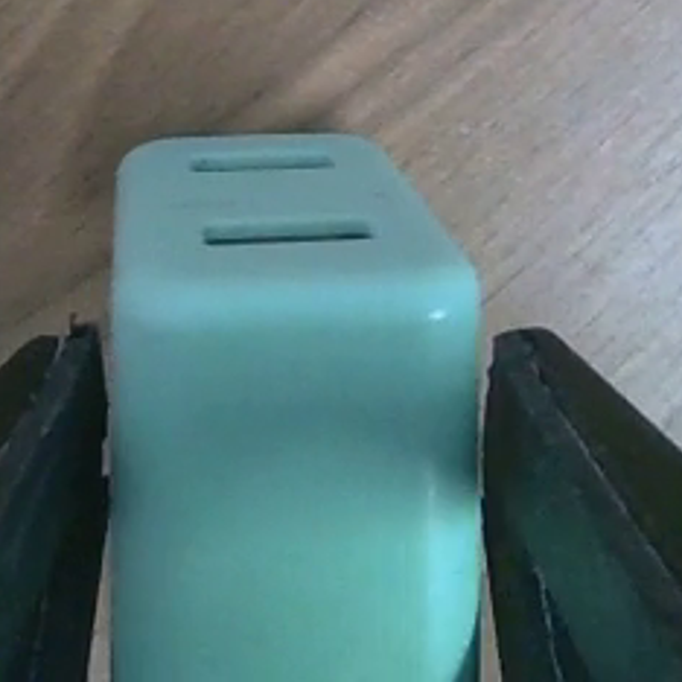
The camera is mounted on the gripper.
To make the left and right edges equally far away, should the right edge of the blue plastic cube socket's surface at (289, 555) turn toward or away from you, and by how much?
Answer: turn it 7° toward me
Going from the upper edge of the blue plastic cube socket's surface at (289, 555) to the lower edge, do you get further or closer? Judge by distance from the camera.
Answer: further
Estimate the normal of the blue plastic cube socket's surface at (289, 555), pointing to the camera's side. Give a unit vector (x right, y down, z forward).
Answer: (0.14, 0.40, -0.91)
